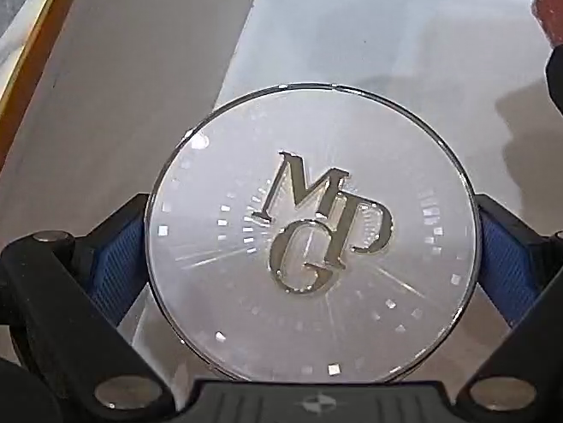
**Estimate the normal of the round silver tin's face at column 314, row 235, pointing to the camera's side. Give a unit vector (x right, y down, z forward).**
(-0.03, -0.21, -0.98)

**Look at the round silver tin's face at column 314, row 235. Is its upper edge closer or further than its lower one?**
Further.

